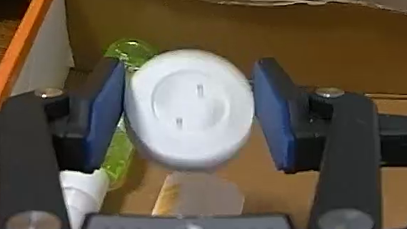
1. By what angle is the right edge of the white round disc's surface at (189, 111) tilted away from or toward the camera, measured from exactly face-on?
2° away.
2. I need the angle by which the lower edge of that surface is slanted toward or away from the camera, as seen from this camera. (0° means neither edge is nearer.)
26° toward.
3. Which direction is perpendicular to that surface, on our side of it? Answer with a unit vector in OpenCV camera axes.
[0.06, -0.43, -0.90]
